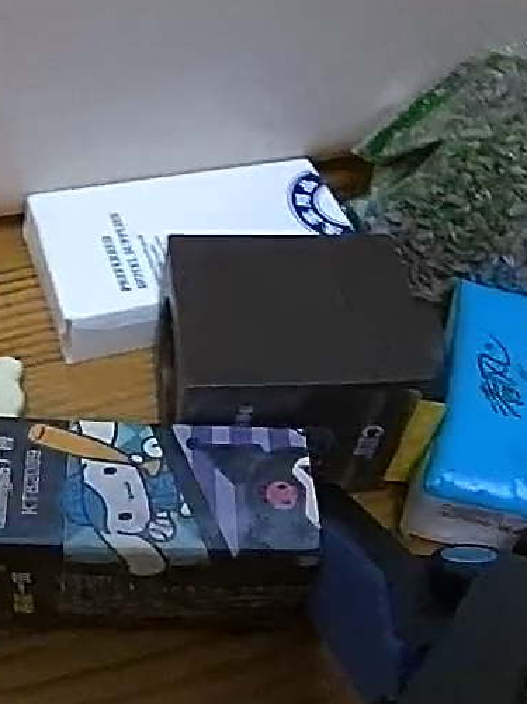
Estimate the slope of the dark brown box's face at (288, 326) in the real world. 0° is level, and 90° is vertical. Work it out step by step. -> Normal (right, down, forward): x=0.14, y=-0.63, z=-0.77
Up: x=0.15, y=-0.63, z=-0.76
Result: 1°
